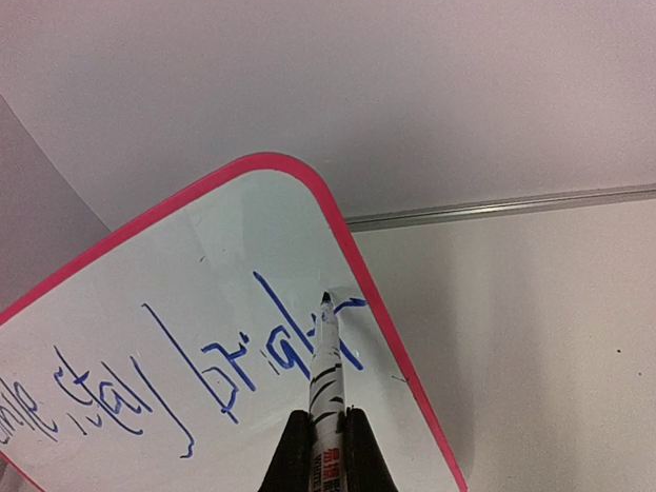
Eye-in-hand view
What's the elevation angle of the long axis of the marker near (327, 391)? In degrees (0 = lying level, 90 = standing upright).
22 degrees.
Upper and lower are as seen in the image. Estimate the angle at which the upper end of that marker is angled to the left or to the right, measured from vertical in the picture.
0 degrees.
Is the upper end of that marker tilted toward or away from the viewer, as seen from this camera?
Away from the viewer.
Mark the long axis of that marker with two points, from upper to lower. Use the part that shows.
(327, 292) and (327, 491)
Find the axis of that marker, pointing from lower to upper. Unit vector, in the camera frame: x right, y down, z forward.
[0.00, -0.35, 0.94]
